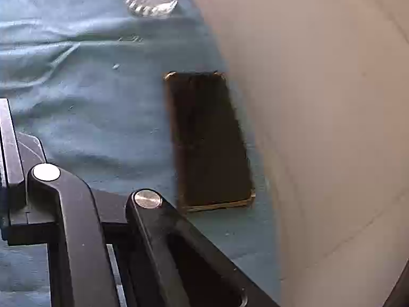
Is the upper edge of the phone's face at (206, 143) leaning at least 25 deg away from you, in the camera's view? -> Yes.
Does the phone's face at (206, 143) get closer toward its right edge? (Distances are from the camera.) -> No.
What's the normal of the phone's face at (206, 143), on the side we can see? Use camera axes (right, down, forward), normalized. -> [0.30, -0.51, -0.81]
